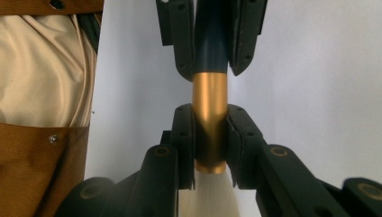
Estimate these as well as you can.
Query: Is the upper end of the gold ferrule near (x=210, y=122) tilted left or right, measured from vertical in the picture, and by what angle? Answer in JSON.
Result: {"direction": "left", "degrees": 1}
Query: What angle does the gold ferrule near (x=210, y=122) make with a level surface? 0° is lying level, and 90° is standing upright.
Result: 10 degrees
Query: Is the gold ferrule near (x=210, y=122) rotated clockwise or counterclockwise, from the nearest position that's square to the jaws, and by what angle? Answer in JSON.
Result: {"direction": "counterclockwise", "degrees": 2}
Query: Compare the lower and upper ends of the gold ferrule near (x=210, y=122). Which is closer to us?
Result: upper
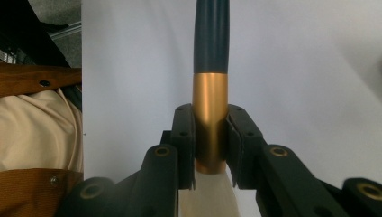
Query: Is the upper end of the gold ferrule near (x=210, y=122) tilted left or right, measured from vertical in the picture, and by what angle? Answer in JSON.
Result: {"direction": "left", "degrees": 1}
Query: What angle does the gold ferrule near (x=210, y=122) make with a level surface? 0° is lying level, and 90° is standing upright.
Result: 45 degrees
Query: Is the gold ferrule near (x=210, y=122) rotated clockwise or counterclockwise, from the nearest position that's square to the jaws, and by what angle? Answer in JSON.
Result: {"direction": "counterclockwise", "degrees": 4}
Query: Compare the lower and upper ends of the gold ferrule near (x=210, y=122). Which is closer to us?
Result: upper
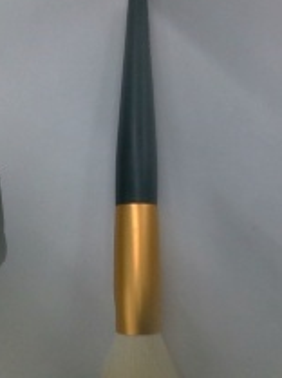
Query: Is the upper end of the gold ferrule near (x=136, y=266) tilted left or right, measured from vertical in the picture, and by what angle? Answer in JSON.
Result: {"direction": "left", "degrees": 1}
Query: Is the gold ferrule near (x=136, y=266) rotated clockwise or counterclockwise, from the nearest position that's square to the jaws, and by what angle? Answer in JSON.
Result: {"direction": "counterclockwise", "degrees": 2}
